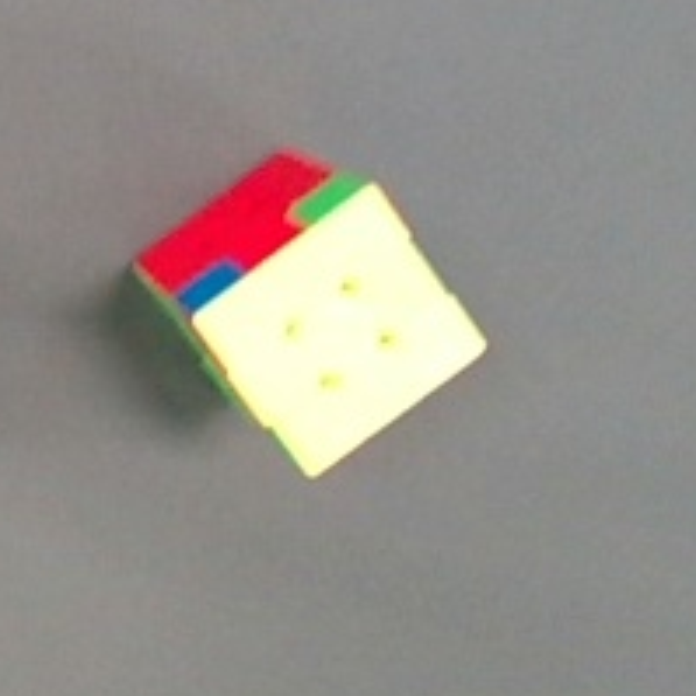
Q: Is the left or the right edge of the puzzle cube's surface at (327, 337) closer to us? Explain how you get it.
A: Normal (right, down, forward): x=0.38, y=0.28, z=-0.88
Result: the left edge
